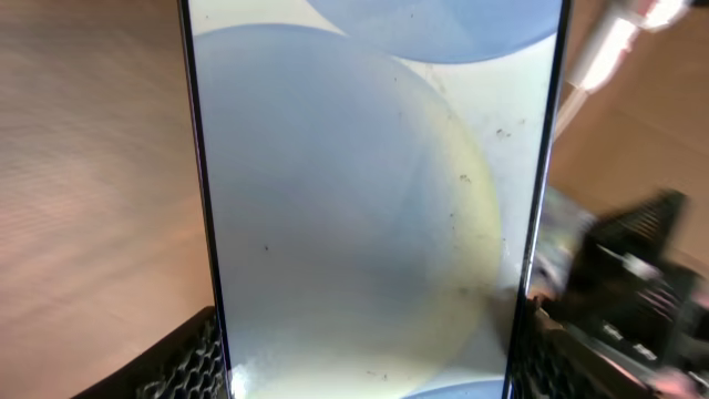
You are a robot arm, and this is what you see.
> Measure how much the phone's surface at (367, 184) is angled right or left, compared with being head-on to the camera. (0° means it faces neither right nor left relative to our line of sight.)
3° right.
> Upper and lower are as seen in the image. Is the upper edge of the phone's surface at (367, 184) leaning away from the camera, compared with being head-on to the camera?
No.
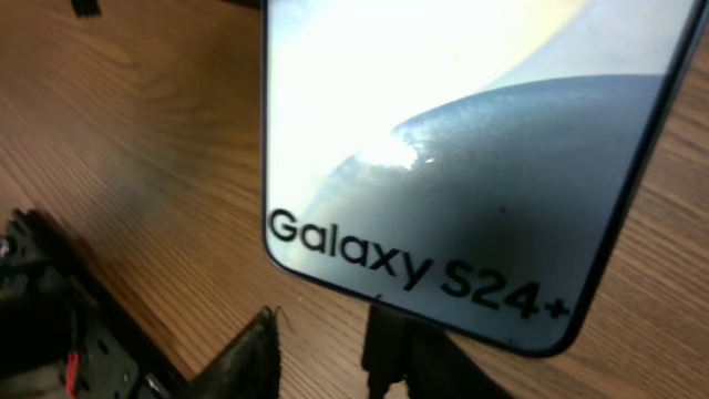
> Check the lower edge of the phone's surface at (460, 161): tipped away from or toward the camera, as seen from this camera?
Away from the camera.
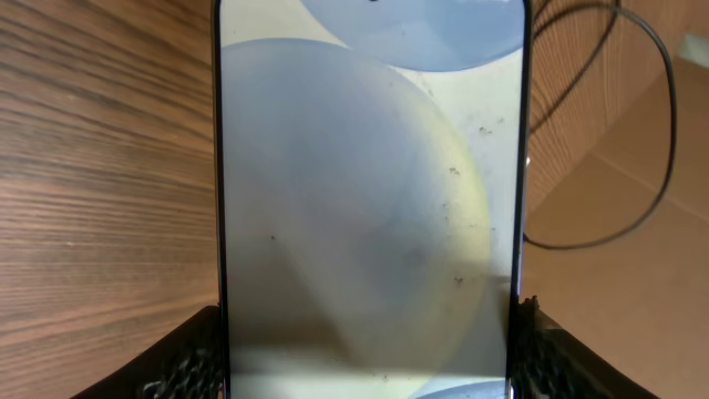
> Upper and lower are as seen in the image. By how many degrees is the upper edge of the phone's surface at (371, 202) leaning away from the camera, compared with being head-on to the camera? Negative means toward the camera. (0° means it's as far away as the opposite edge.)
-11
